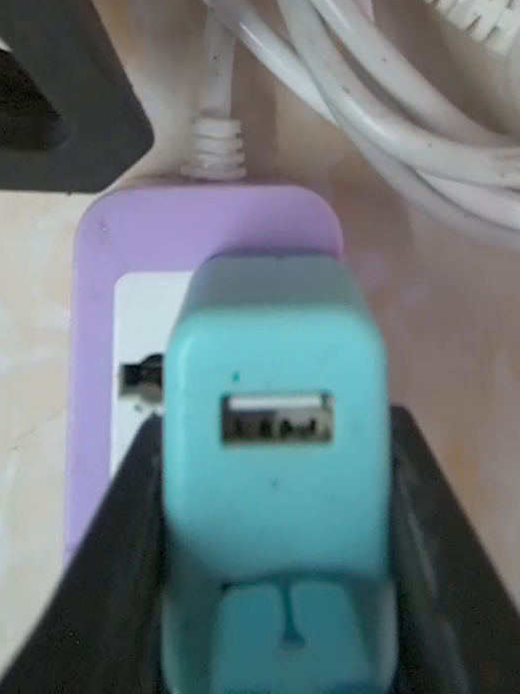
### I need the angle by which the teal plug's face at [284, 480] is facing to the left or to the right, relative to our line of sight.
2° to the right

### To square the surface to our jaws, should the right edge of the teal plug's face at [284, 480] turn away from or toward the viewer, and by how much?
Turn it 1° toward the viewer

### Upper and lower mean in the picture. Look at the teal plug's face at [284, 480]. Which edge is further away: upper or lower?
The lower edge

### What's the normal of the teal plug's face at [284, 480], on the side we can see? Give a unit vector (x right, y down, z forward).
(0.00, 0.22, -0.98)

